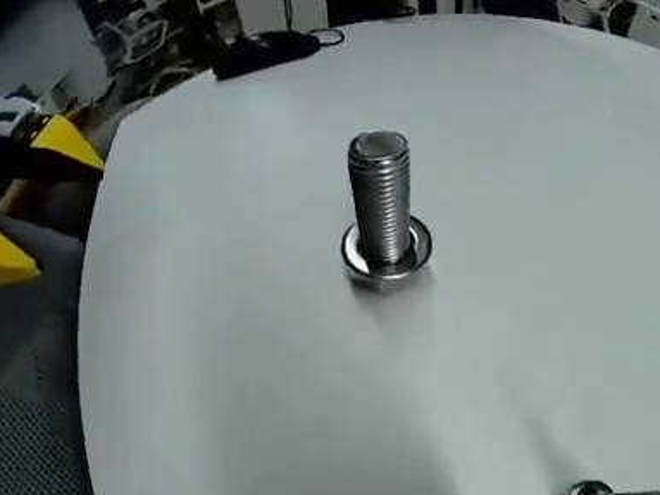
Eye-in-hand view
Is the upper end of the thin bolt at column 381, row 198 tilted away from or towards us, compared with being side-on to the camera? towards
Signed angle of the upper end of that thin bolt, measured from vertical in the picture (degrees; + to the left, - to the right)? 6
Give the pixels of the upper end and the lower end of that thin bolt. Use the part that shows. column 374, row 132 and column 388, row 265
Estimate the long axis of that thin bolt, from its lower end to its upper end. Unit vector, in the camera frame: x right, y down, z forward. x=-0.20, y=-0.64, z=-0.74
